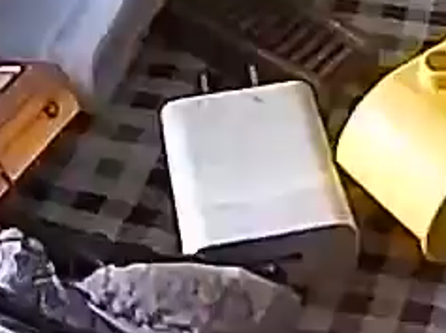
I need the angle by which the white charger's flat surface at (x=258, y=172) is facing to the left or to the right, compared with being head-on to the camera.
5 deg to the left
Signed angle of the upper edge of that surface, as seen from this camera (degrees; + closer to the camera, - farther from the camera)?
-41
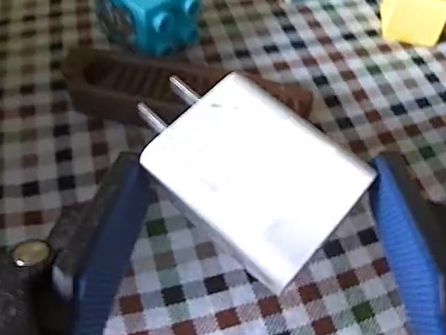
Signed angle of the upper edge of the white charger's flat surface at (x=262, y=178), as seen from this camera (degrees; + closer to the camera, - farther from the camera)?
-20
